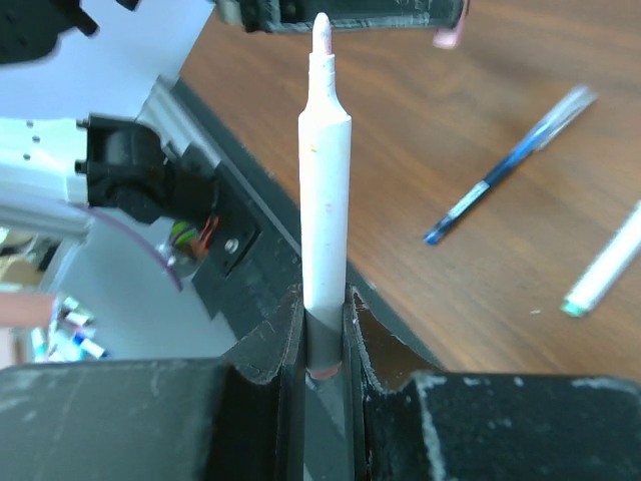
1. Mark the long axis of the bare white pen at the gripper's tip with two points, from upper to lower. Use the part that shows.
(x=323, y=13) and (x=325, y=378)
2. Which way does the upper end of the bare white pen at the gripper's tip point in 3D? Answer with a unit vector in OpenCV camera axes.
(-0.01, -0.87, -0.48)
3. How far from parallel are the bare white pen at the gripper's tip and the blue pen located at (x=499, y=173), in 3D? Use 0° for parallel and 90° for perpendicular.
42 degrees
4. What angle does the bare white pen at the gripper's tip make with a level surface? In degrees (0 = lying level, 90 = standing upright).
34 degrees
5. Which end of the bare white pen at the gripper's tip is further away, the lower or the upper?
the lower end
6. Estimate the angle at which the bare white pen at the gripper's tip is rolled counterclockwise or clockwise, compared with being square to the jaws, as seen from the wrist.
0 degrees
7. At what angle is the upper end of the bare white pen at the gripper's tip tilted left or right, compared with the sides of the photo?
0 degrees
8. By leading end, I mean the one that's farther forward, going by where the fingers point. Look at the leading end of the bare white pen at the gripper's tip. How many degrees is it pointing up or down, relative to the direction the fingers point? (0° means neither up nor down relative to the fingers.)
up by 70 degrees
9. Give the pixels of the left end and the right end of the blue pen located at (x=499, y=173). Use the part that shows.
(x=425, y=241) and (x=589, y=89)
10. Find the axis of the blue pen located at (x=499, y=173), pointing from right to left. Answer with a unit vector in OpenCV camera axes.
(-0.65, 0.68, 0.33)
